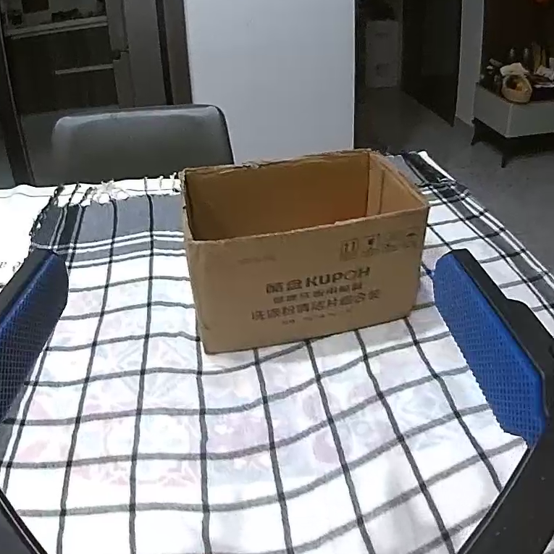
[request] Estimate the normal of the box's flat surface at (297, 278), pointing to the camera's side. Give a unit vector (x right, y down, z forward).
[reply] [0.20, 0.64, -0.74]
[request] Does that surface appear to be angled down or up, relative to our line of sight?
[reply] Down.
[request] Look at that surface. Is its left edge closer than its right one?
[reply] Yes.
